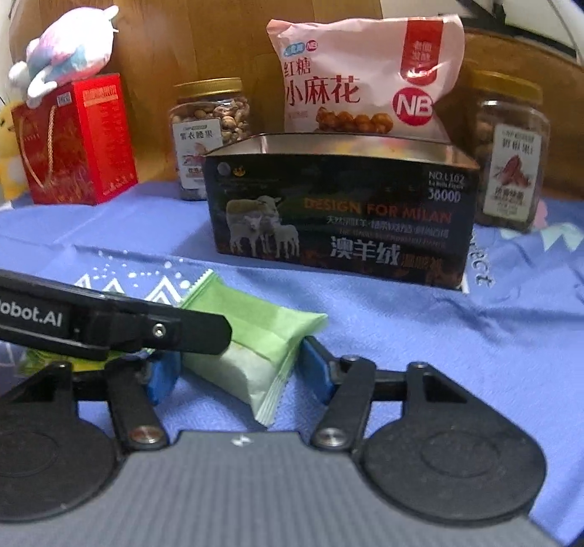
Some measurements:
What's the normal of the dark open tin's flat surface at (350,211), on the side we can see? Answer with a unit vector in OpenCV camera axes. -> (-0.33, 0.50, -0.80)
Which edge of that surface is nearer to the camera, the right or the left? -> The right edge
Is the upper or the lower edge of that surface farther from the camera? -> The lower edge
